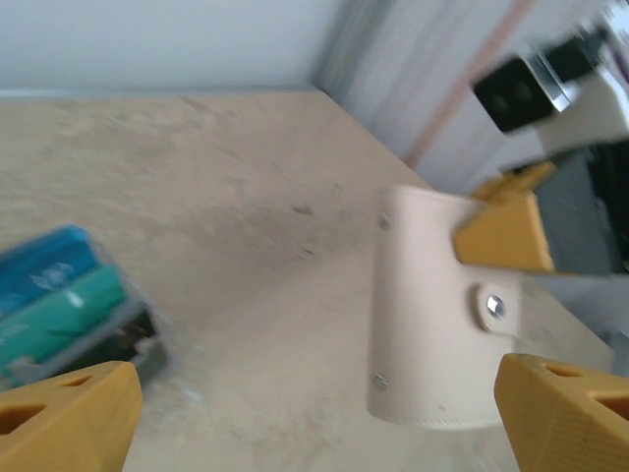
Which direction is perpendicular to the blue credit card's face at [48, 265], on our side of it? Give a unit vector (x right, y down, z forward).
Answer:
x=0.81, y=-0.12, z=-0.58
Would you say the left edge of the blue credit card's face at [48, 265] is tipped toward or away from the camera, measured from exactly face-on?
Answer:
toward
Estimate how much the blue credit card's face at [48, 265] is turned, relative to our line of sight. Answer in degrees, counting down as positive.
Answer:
-4
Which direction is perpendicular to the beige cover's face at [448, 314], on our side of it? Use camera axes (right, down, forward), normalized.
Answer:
x=0.31, y=-0.17, z=-0.93
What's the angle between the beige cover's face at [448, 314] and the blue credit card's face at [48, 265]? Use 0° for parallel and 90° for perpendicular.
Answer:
36 degrees
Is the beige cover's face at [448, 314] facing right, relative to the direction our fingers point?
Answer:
yes
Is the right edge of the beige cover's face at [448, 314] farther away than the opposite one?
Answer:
yes
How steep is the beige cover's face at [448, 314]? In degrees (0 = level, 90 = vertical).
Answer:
34 degrees
